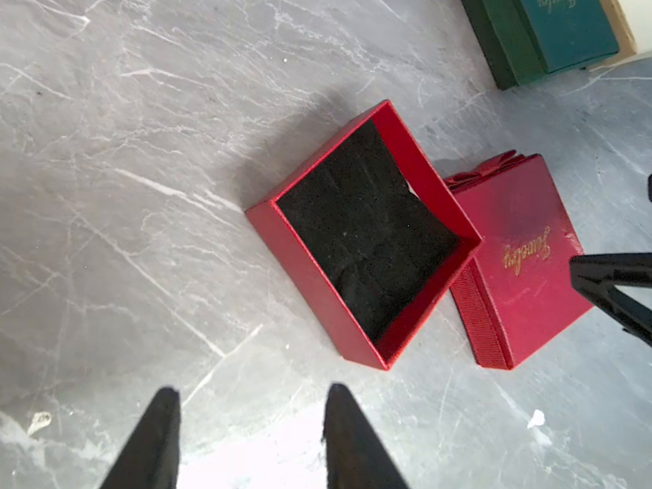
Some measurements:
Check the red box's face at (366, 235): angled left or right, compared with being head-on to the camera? right
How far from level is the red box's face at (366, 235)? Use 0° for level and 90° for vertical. 11 degrees
